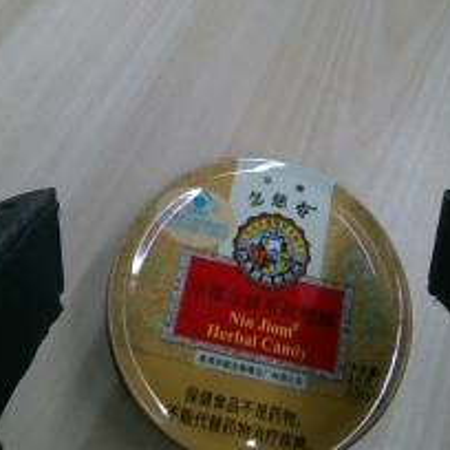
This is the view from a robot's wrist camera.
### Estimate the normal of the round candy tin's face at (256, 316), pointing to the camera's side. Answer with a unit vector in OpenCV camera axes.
(0.13, -0.28, -0.95)

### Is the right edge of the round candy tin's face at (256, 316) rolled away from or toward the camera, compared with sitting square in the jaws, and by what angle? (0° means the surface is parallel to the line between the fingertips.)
5 degrees away.

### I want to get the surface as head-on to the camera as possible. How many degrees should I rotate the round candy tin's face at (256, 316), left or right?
Turn it 11 degrees left.

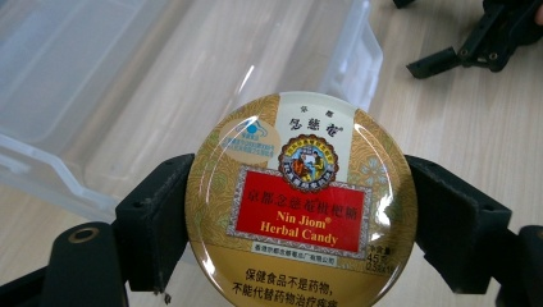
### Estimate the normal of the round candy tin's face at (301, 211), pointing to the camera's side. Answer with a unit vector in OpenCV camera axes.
(-0.01, -0.16, -0.99)

